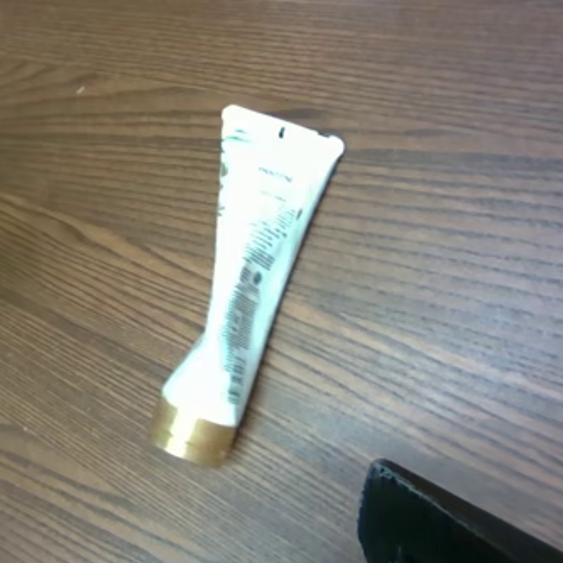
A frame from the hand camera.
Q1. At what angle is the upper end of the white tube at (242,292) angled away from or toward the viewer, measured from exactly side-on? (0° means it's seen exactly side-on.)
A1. 10 degrees away

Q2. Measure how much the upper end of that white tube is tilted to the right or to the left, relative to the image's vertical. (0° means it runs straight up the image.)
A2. 17 degrees right

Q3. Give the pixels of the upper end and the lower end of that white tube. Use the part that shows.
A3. (294,117) and (191,460)

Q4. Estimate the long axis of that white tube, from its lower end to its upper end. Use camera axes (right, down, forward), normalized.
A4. (0.26, -0.95, 0.20)

